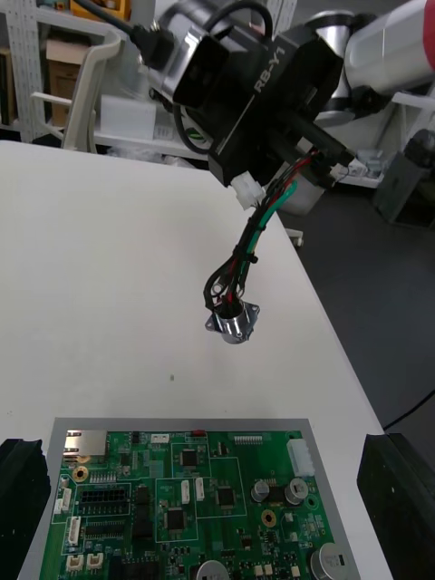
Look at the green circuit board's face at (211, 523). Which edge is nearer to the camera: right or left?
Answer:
Left.
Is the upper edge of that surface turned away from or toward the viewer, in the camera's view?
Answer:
Away.
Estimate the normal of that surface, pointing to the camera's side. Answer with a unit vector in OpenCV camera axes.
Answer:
x=0.23, y=-0.74, z=-0.63
